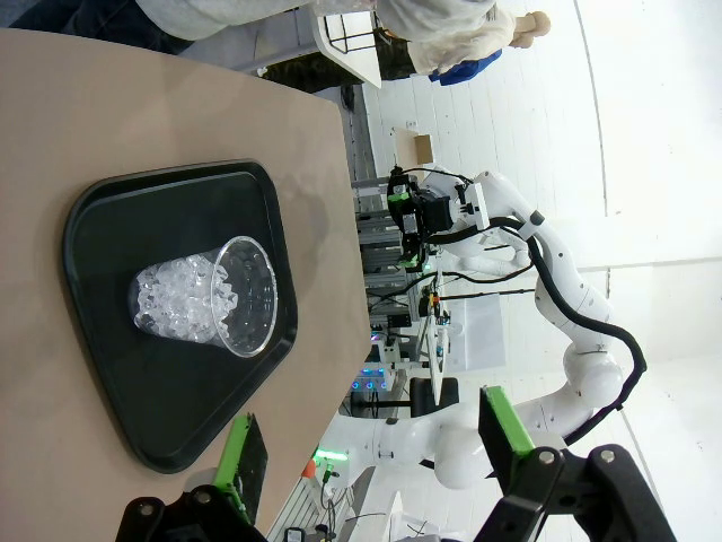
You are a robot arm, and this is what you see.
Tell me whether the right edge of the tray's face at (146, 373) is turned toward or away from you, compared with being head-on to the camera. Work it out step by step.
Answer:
Normal (right, down, forward): x=0.96, y=-0.05, z=-0.29
Result: away
